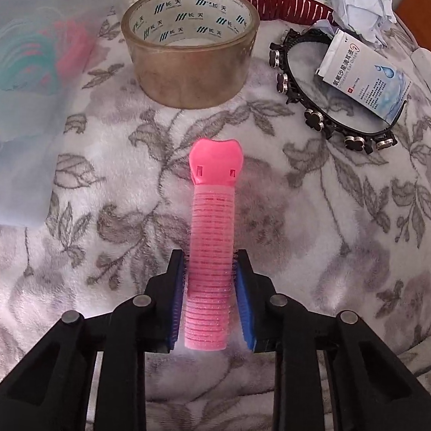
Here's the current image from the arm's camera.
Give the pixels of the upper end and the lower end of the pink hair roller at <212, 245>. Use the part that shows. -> <218, 139> and <205, 350>
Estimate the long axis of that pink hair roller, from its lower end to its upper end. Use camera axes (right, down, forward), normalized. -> (0.06, -1.00, 0.07)
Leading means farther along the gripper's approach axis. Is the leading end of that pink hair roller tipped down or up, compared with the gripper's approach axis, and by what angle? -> up by 66°
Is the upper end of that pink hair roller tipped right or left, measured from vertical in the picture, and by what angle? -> right by 4°
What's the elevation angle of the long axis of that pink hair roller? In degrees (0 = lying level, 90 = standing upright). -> 5°
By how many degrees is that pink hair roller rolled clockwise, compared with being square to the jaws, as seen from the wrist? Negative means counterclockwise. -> 4
